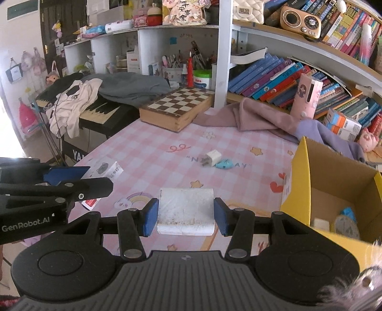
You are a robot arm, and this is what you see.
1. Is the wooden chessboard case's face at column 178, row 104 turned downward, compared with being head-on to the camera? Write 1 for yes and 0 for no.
0
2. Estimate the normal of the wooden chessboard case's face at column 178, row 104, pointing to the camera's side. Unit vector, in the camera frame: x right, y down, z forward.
(0.04, -0.77, -0.63)
